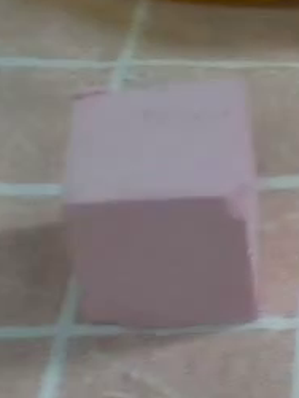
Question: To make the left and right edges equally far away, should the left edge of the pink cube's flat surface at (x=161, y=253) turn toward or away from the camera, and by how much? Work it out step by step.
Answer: Normal (right, down, forward): [-0.10, 0.67, -0.73]
Result: turn it toward the camera by 8 degrees

